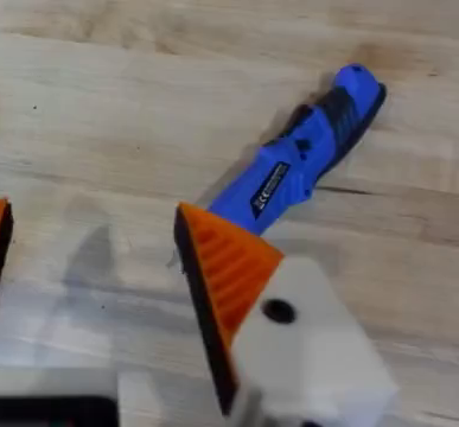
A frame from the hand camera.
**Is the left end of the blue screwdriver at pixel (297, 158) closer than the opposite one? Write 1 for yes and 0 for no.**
1

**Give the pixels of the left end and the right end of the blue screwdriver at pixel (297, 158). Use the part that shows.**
(227, 227) and (378, 77)

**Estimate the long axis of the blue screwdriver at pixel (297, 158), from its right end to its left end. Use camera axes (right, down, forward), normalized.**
(-0.66, 0.69, -0.28)

